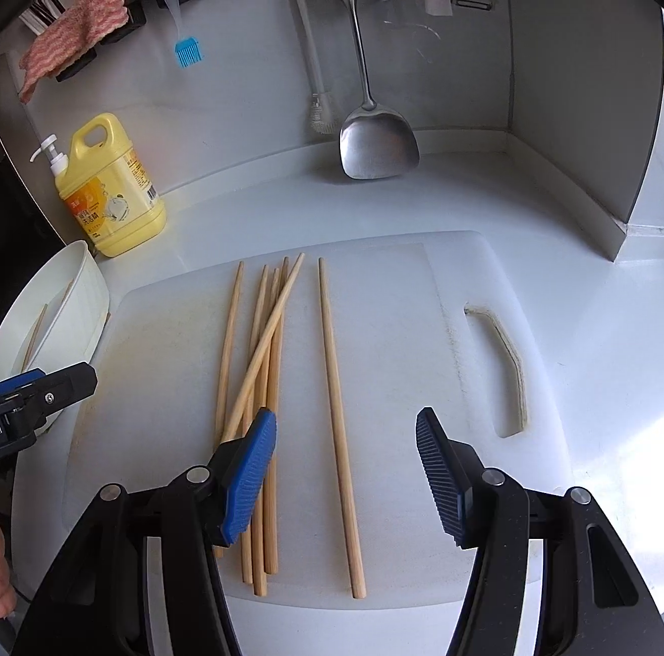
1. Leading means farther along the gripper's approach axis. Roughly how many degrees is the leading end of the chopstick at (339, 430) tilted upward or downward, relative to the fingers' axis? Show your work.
Ends: upper (320, 258); lower (360, 598)
Axis, lower to upper (right, down, forward): x=-0.09, y=-0.78, z=0.61
Fingers: x=0.04, y=-0.21, z=0.98
Result: upward by 40 degrees
